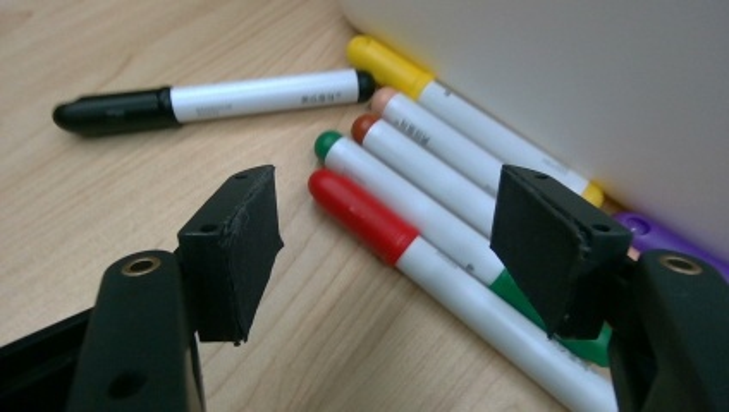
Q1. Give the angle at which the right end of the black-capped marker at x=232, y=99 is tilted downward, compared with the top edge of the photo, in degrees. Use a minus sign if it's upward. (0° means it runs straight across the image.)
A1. -7

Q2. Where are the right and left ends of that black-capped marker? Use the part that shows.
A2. x=375, y=82 and x=54, y=121

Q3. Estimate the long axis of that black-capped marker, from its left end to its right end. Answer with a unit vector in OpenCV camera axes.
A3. (0.96, -0.18, 0.20)

